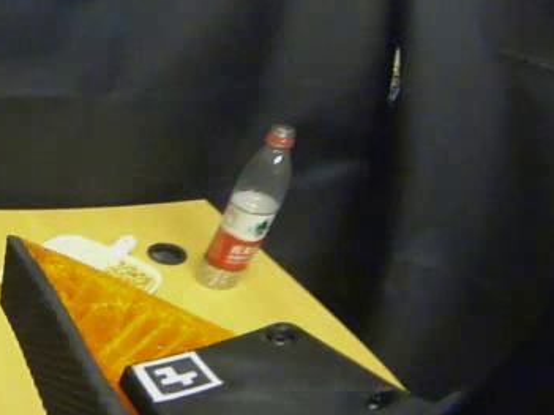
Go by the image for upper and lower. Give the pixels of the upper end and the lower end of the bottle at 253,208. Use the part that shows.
286,125 and 210,287

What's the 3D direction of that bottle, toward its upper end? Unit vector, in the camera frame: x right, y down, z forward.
[0.36, -0.90, -0.27]

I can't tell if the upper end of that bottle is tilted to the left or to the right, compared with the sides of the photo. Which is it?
right

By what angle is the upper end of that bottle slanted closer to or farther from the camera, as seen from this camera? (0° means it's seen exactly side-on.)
closer by 17 degrees

